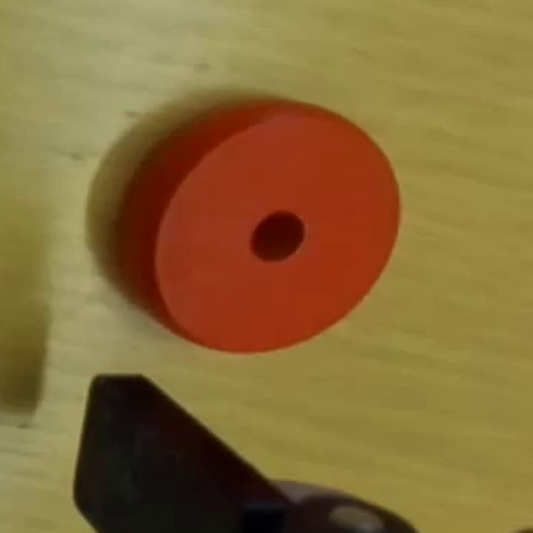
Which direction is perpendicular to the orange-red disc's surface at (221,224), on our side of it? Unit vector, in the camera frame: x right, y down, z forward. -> [0.52, 0.32, -0.79]
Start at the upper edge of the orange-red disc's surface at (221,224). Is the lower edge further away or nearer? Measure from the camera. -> Further away.
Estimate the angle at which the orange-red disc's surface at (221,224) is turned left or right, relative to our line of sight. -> 31° right.
